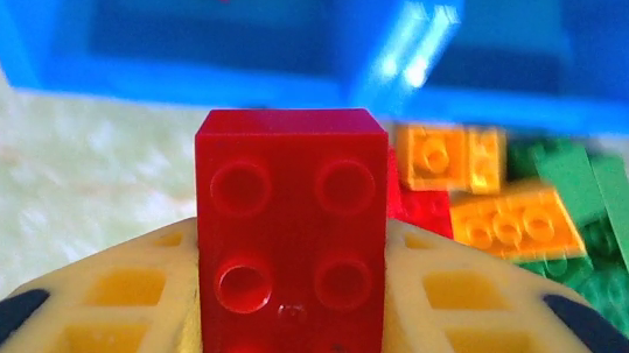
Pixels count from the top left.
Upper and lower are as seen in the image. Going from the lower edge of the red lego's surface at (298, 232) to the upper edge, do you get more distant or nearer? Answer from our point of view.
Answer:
nearer
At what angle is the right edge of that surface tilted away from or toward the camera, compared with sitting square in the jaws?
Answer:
away by 3°
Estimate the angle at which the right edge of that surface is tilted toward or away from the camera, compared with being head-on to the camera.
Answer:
away by 4°
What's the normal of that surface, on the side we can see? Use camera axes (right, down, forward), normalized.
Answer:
x=0.09, y=0.30, z=-0.95
